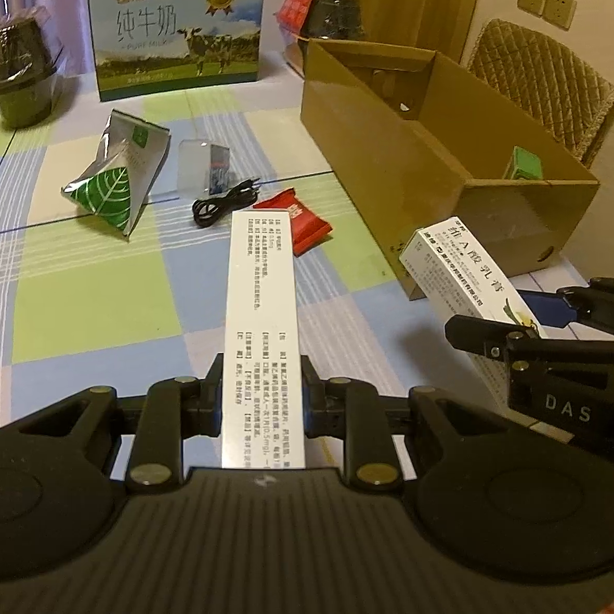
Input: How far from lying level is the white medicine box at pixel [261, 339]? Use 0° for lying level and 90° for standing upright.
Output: 5 deg
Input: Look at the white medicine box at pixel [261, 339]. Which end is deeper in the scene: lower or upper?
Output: the upper end
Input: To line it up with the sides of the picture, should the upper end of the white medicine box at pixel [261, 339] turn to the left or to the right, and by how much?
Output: 0 deg
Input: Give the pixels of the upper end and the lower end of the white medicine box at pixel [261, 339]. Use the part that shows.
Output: [262, 209] and [260, 469]
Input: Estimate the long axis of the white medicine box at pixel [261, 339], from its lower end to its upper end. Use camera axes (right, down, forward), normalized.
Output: x=-0.06, y=-0.86, z=0.50
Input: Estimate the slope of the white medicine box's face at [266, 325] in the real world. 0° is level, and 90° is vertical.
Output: 6 deg
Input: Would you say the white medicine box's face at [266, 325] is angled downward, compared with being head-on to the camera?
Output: no
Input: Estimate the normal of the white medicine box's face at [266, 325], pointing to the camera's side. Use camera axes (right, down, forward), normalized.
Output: x=0.11, y=-0.51, z=-0.85
